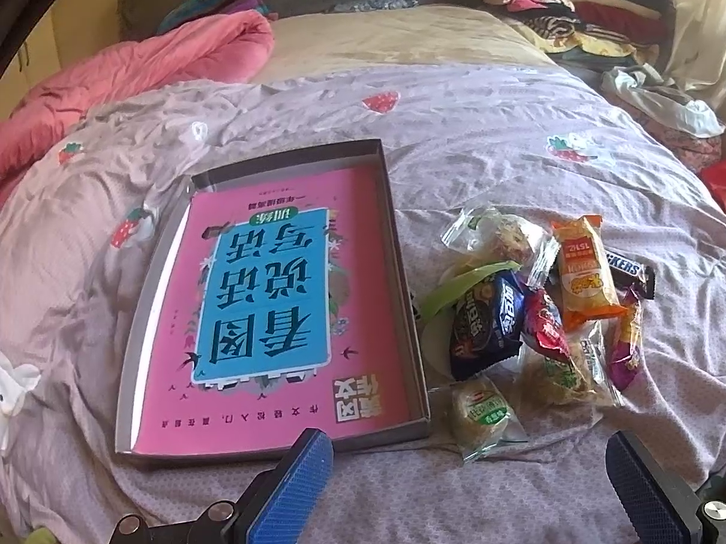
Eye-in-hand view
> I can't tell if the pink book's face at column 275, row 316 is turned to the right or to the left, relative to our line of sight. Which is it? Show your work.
Normal (right, down, forward): [-0.12, -0.65, -0.75]
Result: Left.
